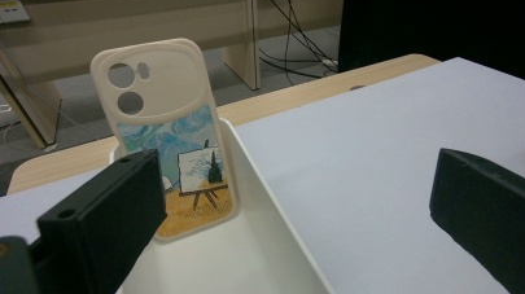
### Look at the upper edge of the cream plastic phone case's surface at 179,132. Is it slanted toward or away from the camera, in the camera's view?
Toward.

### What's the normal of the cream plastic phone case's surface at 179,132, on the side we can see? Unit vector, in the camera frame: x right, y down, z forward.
[0.34, 0.30, -0.89]

